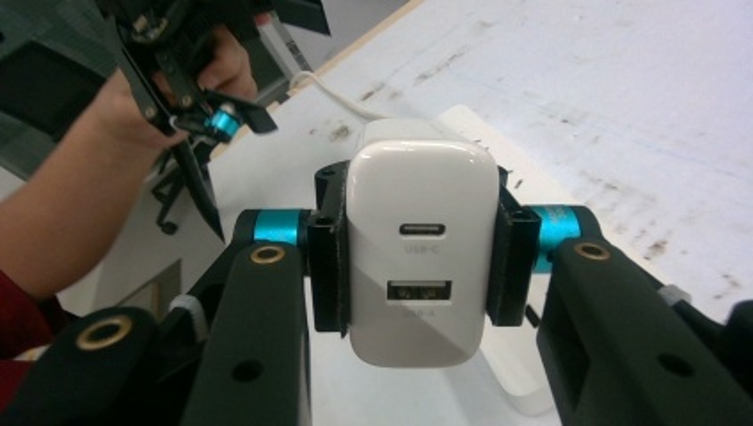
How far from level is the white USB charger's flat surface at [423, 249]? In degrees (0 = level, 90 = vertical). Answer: 62°
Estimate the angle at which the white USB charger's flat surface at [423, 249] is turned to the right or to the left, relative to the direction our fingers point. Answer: left by 2°
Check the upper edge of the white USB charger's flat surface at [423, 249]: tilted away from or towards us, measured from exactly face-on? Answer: towards
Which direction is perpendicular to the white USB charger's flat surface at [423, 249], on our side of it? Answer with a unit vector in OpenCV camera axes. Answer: x=-0.03, y=0.28, z=-0.96
